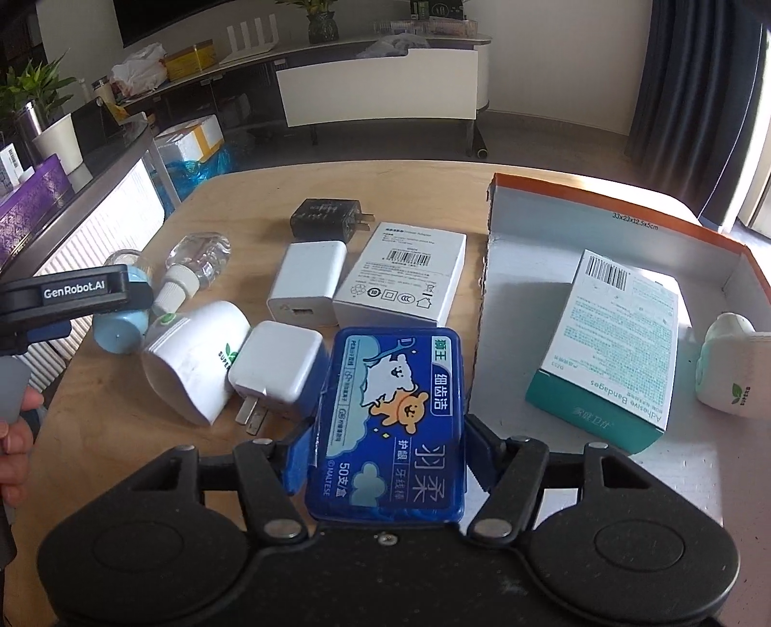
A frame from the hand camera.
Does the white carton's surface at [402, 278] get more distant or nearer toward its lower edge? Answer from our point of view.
nearer
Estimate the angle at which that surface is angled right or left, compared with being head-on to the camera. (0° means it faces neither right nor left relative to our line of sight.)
5° left
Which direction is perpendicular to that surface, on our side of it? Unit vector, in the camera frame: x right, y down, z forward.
x=-0.09, y=-0.66, z=-0.74
